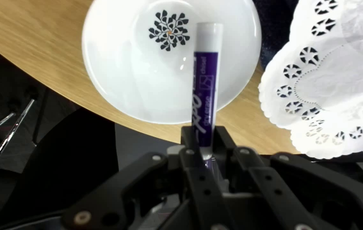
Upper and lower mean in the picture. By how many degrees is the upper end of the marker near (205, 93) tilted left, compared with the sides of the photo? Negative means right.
-3
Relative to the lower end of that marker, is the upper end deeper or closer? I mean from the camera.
closer
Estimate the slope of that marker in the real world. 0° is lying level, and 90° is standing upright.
22°
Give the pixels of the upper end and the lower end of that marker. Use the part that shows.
(208, 22) and (202, 159)
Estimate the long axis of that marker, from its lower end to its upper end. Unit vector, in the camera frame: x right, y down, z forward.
x=0.01, y=-0.93, z=-0.36
